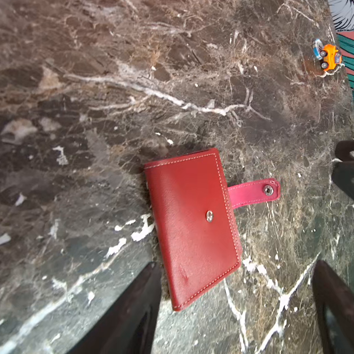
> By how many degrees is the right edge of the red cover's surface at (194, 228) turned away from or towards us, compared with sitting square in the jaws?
away by 42°
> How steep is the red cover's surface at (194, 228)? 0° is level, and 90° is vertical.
1°
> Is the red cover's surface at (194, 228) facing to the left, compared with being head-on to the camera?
no
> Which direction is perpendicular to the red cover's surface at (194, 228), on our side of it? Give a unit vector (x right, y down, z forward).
[0.47, -0.08, -0.88]
